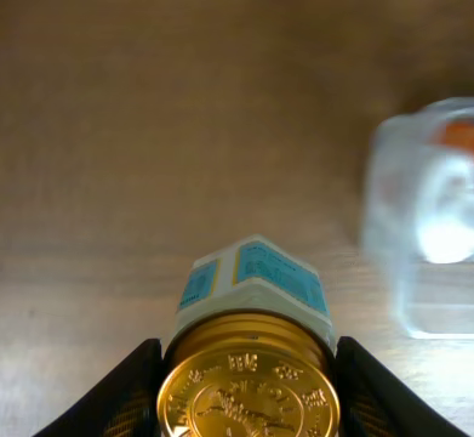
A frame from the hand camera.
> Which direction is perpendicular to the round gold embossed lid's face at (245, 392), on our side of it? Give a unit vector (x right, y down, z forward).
x=-0.04, y=0.18, z=-0.98
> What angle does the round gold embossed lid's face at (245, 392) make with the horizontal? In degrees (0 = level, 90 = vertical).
4 deg
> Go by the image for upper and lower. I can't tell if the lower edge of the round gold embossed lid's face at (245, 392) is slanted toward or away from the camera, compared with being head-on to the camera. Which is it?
away from the camera
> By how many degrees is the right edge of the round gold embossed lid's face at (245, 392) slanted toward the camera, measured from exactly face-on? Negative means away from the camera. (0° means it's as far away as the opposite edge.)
1
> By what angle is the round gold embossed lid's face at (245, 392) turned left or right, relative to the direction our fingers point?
0 deg
